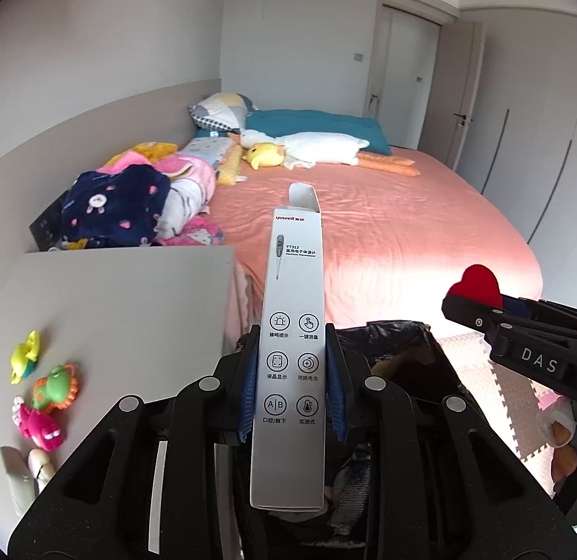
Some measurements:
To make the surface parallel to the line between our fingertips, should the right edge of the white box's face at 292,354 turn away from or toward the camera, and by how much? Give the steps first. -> Normal (right, down, forward): x=0.10, y=-0.48, z=-0.87
Line between the fingertips: x=1.00, y=0.01, z=-0.01
Result: Turn it toward the camera by 6°.
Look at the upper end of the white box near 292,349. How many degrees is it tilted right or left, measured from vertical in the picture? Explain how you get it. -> Ends: upper 296,184; lower 288,511
Result: Right by 1°.
